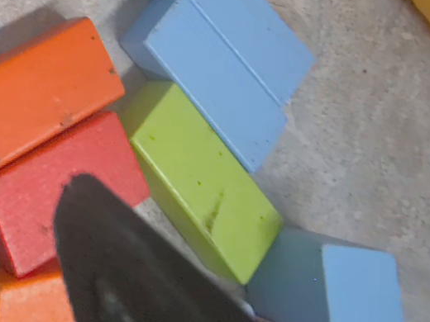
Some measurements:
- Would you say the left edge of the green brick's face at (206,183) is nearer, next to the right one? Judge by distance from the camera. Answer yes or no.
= Yes.
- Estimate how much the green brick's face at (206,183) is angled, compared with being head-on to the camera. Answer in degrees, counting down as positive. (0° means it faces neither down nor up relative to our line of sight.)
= 8
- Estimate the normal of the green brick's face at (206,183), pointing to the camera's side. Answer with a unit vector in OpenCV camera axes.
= (0.69, 0.08, -0.72)
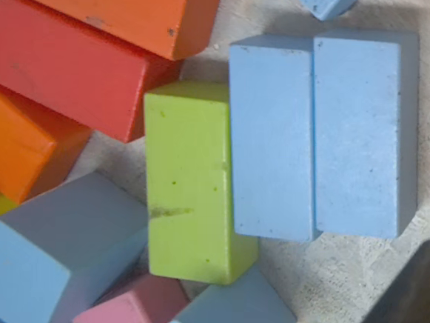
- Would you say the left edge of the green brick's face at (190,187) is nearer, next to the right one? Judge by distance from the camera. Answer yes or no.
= No.
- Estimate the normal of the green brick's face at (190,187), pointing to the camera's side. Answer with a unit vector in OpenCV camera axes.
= (-0.63, 0.36, -0.68)
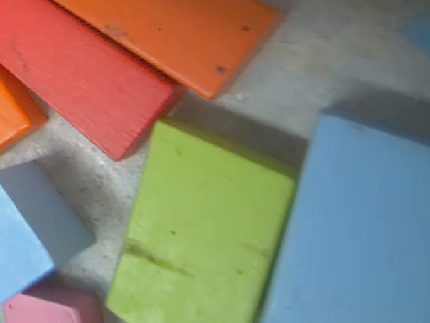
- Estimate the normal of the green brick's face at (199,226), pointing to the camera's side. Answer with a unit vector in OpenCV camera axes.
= (-0.25, 0.18, -0.95)
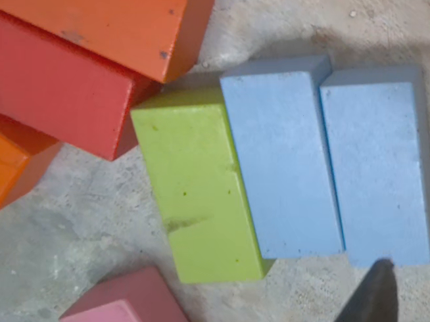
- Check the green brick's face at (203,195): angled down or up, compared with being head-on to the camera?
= Down.
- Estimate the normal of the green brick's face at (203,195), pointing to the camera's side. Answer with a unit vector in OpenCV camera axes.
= (-0.49, 0.47, -0.73)
